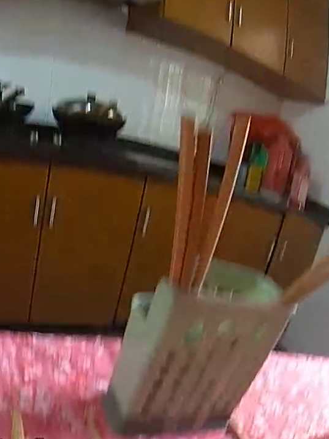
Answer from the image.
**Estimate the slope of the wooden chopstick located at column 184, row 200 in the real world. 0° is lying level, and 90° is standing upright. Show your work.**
Ends: lower column 174, row 283; upper column 188, row 117
Axis, upper to lower (right, down, forward): (-0.07, 0.78, 0.62)
Up: (0.27, -0.95, -0.18)
Result: 60 degrees

